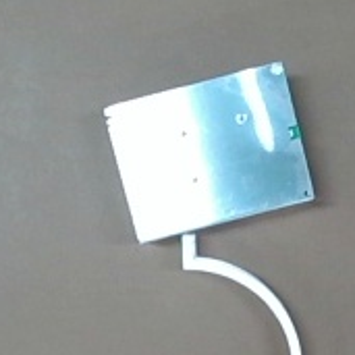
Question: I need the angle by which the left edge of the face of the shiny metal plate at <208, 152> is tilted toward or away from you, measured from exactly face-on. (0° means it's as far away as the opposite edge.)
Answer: Away from me by 4 degrees

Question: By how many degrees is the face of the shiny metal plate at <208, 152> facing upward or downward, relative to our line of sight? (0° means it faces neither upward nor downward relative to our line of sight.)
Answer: Upward by 5 degrees

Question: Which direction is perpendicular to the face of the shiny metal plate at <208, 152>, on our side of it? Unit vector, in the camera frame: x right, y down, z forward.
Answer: (-0.11, -0.05, -0.99)

